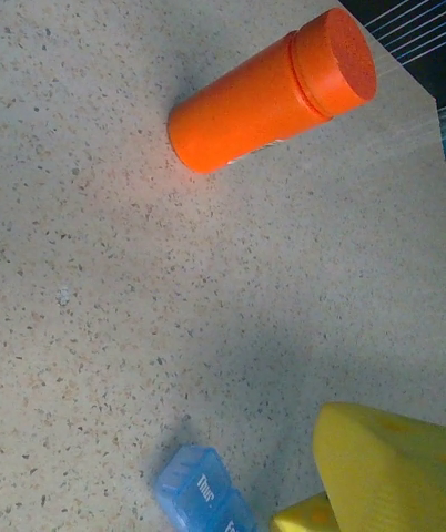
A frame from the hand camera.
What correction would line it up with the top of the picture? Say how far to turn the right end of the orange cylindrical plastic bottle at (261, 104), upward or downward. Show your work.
Ends: right (369, 50); left (173, 148)
Result: Turn it down by 26 degrees.
